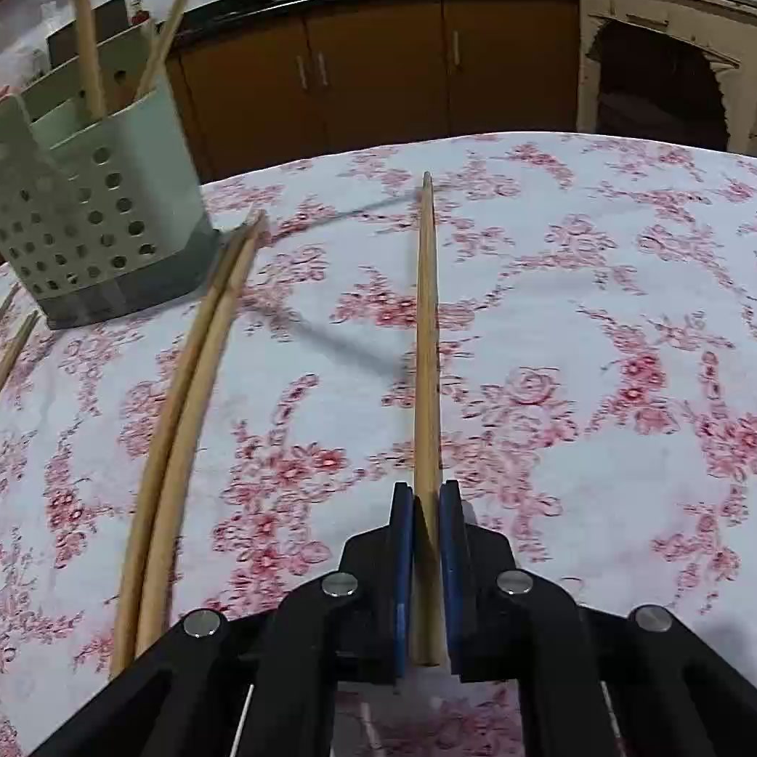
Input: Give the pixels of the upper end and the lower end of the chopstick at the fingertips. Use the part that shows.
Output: (427, 172) and (427, 665)
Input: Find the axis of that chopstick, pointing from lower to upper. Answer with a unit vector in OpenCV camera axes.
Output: [0.07, -0.75, 0.65]
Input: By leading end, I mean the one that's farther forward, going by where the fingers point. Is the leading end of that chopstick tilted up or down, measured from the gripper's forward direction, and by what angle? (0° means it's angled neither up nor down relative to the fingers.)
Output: up by 35 deg
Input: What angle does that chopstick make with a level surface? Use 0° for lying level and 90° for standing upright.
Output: 1 deg
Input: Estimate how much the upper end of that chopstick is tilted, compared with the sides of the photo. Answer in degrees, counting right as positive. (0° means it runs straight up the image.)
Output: 0
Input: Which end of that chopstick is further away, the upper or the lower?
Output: upper
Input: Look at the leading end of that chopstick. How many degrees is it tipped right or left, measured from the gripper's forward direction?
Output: 0 deg
